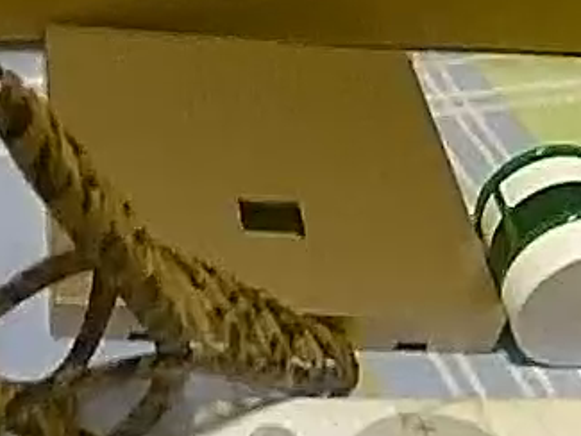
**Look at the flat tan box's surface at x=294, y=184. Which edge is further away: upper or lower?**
the upper edge

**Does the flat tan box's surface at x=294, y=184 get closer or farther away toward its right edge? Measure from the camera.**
farther away

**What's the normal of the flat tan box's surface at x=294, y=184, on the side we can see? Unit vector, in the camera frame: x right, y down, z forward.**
x=0.23, y=-0.73, z=-0.65

